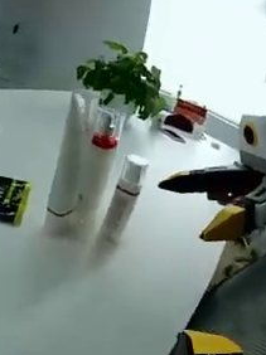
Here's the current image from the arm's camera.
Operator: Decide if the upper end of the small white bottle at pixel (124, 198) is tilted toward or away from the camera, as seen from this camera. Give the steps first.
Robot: Ends: upper (139, 156); lower (107, 240)
Axis, lower to upper (right, down, forward): [0.34, -0.89, -0.32]
Result: Toward the camera
